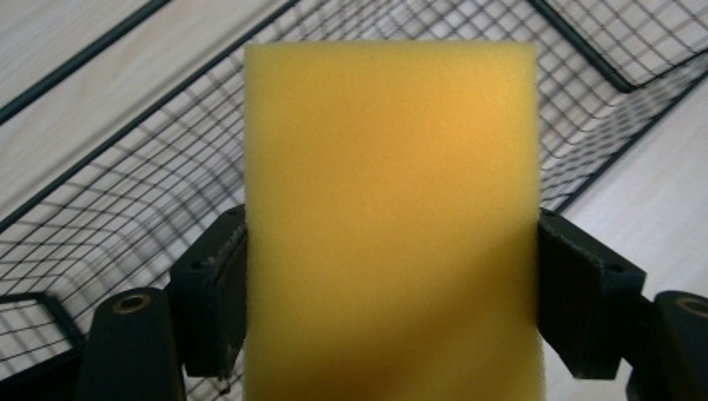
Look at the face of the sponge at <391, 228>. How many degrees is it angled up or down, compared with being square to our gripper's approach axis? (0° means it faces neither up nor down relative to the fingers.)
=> Up by 17 degrees.
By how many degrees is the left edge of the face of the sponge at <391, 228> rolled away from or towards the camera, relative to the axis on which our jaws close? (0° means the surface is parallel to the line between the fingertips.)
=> Towards by 1 degree.
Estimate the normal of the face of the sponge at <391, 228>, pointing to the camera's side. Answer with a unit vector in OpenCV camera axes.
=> (0.02, 0.01, -1.00)
